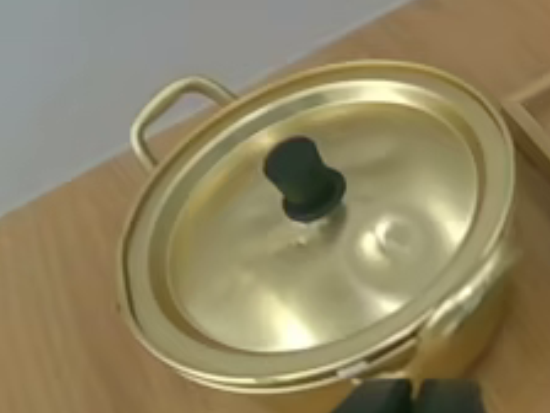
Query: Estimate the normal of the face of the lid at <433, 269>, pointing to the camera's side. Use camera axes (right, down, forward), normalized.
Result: (-0.38, -0.67, -0.64)
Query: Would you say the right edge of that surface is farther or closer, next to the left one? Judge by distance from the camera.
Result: closer
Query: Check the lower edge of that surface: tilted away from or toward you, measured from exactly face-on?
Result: toward
